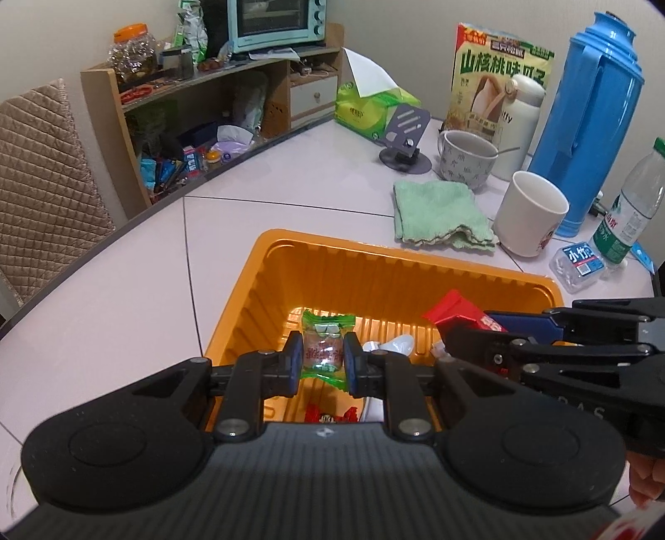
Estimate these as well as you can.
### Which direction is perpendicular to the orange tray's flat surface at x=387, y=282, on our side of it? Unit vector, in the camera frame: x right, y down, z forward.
[-0.15, 0.55, -0.82]

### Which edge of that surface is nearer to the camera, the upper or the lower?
Upper.

